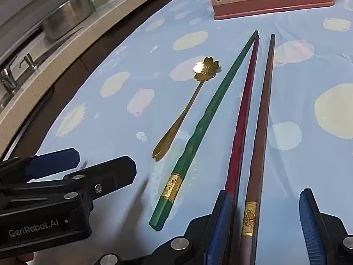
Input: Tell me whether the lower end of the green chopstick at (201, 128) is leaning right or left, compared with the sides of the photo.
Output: left
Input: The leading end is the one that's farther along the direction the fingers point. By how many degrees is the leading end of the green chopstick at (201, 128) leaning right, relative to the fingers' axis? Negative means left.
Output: 17
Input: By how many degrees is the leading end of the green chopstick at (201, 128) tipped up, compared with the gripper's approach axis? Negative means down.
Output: 37
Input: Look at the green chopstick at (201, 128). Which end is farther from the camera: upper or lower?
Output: upper
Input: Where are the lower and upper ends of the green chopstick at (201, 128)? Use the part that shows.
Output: (154, 229) and (257, 30)
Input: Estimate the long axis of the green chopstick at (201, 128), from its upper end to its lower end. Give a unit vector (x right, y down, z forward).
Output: (-0.44, 0.75, -0.49)
